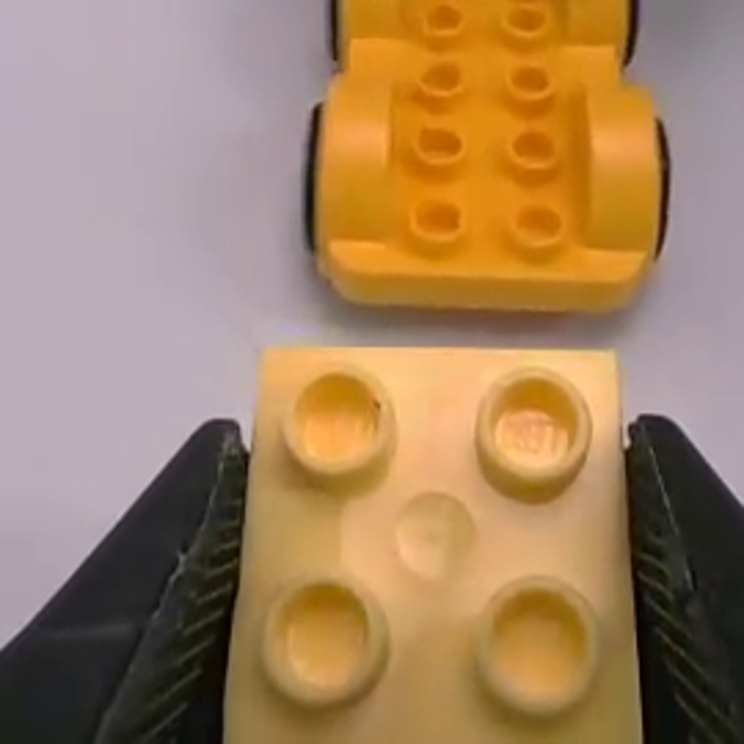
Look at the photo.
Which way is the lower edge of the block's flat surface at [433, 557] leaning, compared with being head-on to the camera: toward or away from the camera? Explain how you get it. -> Normal (right, down, forward): (-0.07, -0.33, -0.94)
Result: Toward
